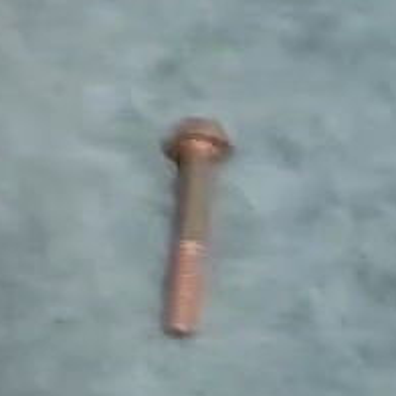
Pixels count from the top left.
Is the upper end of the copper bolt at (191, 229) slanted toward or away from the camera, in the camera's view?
away

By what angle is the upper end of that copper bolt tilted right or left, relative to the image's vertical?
right by 5°

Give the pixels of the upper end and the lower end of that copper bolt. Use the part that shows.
(201, 120) and (181, 336)

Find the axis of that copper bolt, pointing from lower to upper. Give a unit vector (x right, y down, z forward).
[0.06, -0.87, 0.49]

